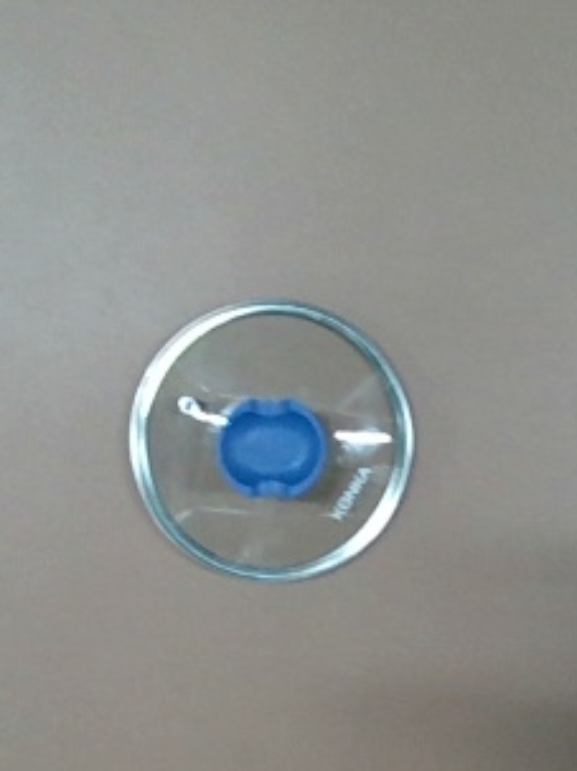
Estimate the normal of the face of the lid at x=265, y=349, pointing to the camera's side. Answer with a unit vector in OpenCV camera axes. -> [0.00, -0.02, -1.00]
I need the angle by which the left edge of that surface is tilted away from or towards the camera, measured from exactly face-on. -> away from the camera by 1°
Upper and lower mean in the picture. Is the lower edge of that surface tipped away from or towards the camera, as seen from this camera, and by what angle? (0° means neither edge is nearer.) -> towards the camera by 3°
